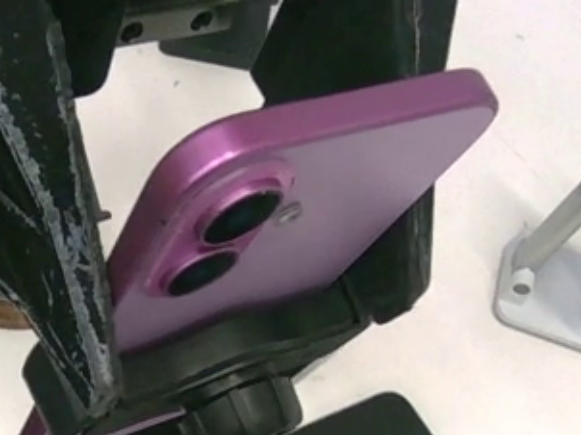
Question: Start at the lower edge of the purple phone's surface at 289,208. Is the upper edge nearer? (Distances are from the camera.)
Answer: yes

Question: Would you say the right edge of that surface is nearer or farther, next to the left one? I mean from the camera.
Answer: farther

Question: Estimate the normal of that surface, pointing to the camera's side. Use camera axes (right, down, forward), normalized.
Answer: x=0.48, y=0.79, z=-0.39

